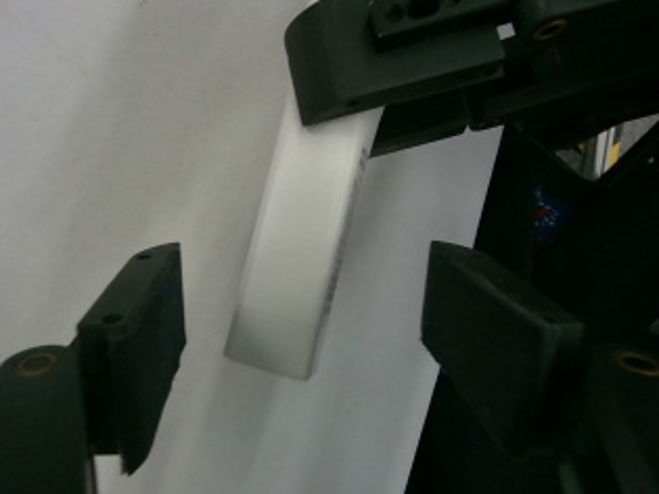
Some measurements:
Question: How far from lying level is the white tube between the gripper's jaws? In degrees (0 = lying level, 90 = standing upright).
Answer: 11°

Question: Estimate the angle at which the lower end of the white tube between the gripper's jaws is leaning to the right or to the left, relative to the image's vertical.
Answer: 13° left

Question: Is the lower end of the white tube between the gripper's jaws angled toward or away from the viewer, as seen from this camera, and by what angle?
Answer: 2° toward

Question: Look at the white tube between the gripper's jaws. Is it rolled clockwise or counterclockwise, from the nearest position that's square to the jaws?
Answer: CW

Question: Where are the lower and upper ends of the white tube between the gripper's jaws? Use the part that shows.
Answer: (x=268, y=370) and (x=331, y=98)

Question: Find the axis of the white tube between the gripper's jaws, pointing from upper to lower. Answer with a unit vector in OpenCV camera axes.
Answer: x=-0.22, y=0.97, z=-0.02

